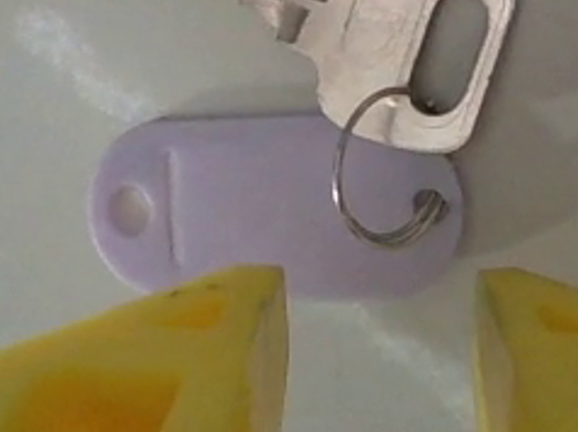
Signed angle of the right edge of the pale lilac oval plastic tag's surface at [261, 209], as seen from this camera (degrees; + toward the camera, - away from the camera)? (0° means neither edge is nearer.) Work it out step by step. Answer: Normal (right, down, forward): [-0.36, 0.31, -0.88]
Result: 24
